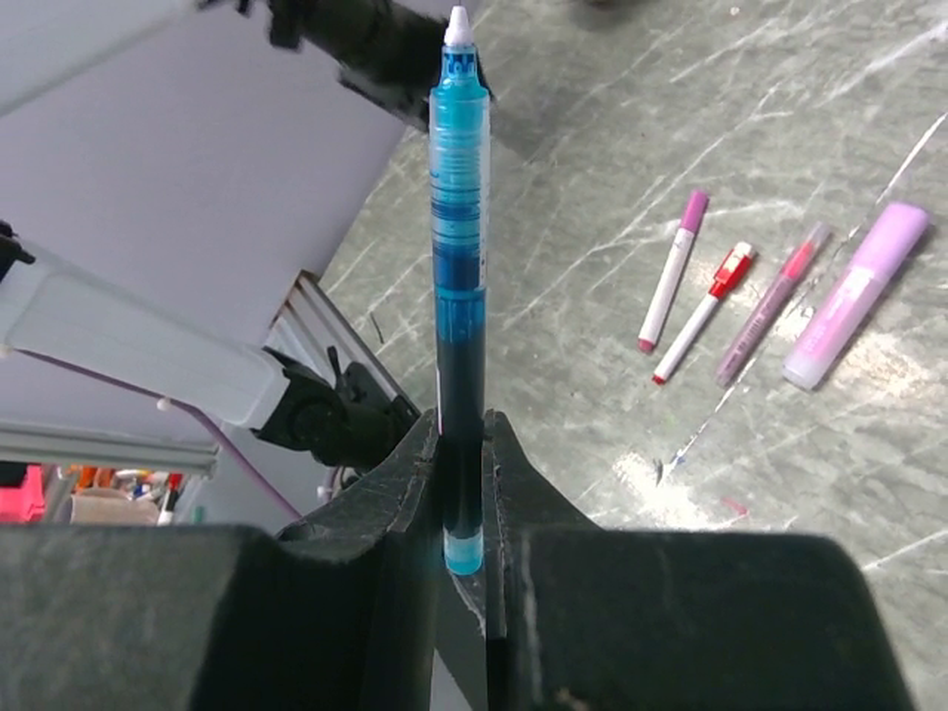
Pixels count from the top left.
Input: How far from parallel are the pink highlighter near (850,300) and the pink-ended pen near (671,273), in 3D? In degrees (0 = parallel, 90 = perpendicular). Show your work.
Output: Ends: lower (793,384); upper (914,206)
Axis, upper to lower (right, down, forward): x=-0.47, y=0.85, z=0.23
Other ends: upper (701,191); lower (642,351)
Other axis, lower to upper: x=0.35, y=-0.93, z=0.01
Result: 16 degrees
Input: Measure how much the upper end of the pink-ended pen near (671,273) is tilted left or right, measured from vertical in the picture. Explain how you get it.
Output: Ends: upper (701,191); lower (642,351)
Result: 20 degrees right
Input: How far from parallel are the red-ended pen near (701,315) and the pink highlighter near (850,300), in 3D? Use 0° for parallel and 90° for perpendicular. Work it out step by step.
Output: Ends: upper (750,245); lower (655,382)
Axis, lower to upper (right, down, forward): x=0.50, y=-0.83, z=-0.23
Other ends: upper (914,206); lower (793,384)
Other axis, lower to upper: x=0.47, y=-0.85, z=-0.23
Result: 2 degrees
